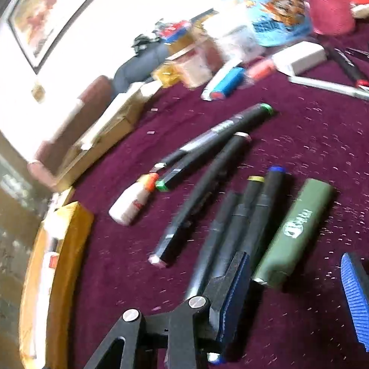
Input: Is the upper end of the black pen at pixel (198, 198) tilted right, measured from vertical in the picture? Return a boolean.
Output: True
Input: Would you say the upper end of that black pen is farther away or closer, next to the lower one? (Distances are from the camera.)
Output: Farther away.
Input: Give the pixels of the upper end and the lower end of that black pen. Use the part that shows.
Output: (245, 132) and (157, 267)
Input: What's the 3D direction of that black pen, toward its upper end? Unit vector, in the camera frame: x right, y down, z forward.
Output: (0.58, -0.80, 0.14)
